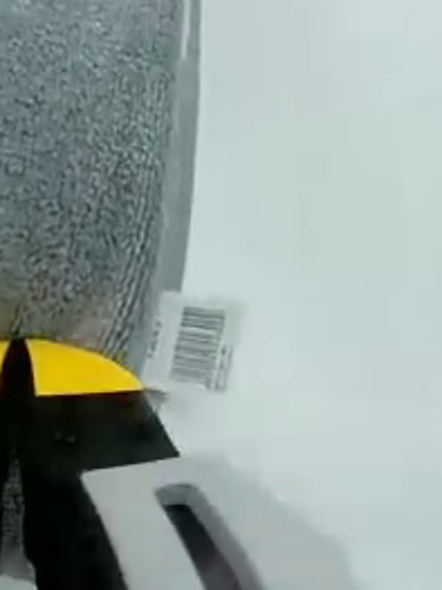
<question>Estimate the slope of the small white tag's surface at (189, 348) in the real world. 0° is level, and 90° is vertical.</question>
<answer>2 degrees</answer>
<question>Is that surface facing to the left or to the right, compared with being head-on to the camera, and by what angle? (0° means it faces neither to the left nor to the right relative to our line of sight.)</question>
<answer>right by 26 degrees</answer>
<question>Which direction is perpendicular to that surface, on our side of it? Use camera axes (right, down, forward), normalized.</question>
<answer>[0.49, -0.10, -0.87]</answer>
